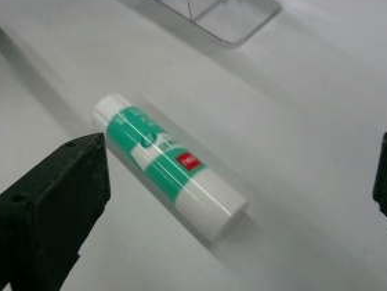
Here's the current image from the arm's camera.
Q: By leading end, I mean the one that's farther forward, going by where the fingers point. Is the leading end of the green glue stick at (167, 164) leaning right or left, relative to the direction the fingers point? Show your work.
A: Ends: left (100, 102); right (234, 226)
Axis, right to left (right, down, forward): x=-0.70, y=-0.59, z=0.40
Fingers: x=0.06, y=-0.37, z=0.93
Result: Left.
